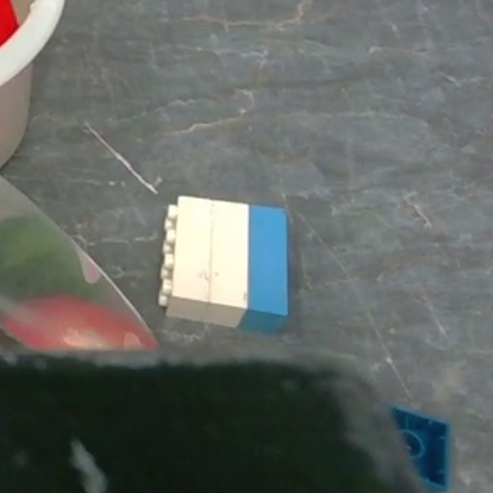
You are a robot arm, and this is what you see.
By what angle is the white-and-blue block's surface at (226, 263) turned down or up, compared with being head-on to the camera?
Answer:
up by 24°
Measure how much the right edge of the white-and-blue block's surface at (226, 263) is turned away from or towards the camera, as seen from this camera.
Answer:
away from the camera by 10°
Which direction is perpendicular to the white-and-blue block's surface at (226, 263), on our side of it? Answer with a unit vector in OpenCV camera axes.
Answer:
(0.18, -0.42, -0.89)
